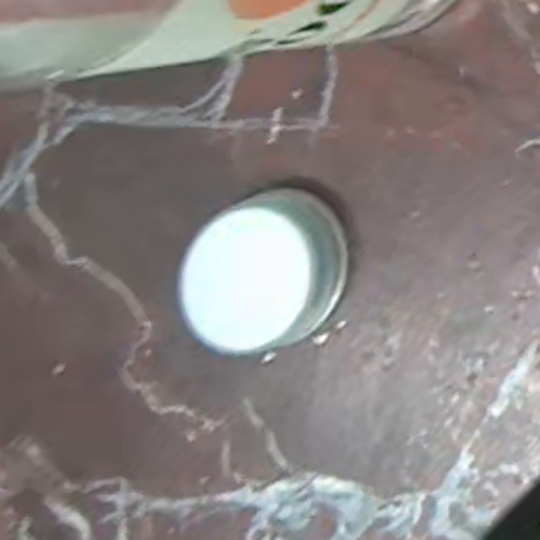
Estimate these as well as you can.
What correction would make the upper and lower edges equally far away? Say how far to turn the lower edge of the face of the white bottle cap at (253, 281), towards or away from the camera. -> turn it towards the camera by 11 degrees
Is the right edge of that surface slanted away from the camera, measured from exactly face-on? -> no
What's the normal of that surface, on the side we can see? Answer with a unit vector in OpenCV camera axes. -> (-0.56, 0.15, -0.82)
